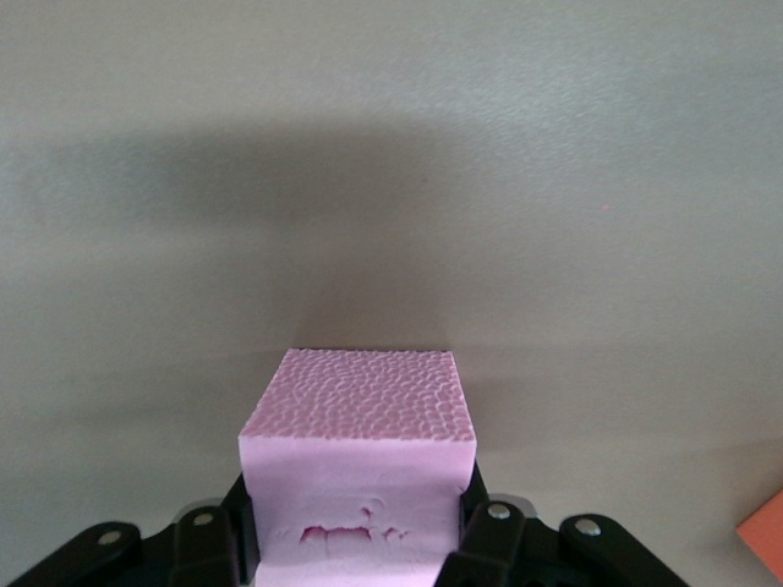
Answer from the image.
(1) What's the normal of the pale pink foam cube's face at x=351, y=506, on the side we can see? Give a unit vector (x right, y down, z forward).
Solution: (-0.01, 0.26, -0.97)
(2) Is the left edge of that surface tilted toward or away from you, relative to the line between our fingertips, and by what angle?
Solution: Away by 1 degree
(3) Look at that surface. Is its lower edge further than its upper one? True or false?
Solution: True
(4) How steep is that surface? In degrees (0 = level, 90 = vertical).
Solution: 1 degree
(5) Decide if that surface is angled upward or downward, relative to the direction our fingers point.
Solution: Down
